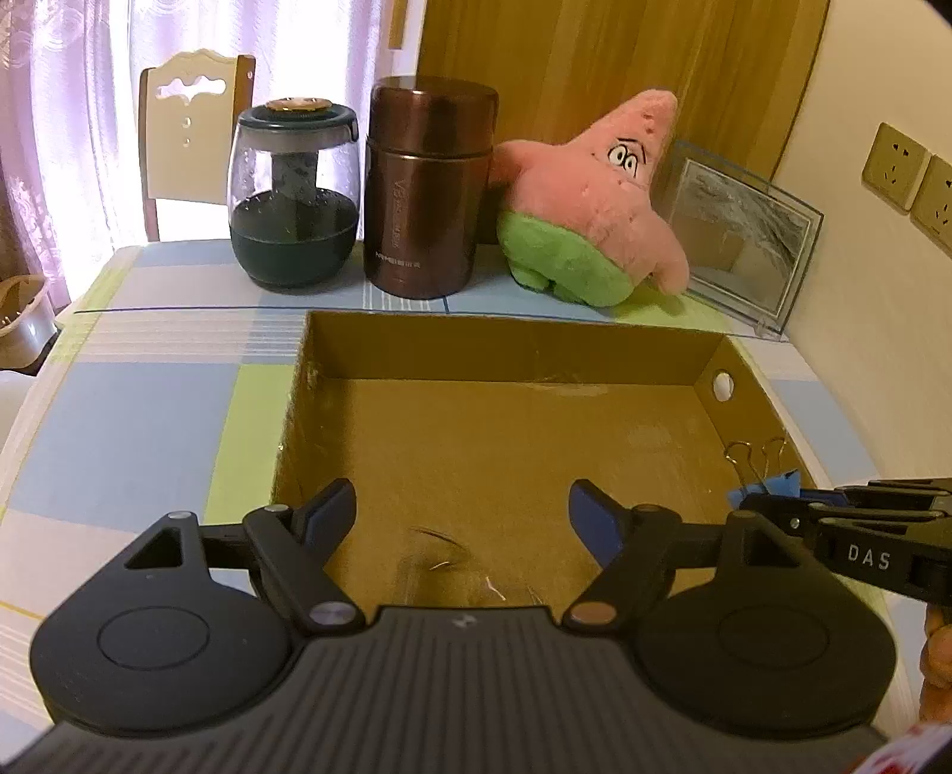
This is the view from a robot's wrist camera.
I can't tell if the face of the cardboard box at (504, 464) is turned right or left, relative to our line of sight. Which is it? Right
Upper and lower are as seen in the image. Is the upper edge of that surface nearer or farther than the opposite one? Farther
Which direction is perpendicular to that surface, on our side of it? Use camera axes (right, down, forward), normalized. (0.18, -0.67, -0.72)
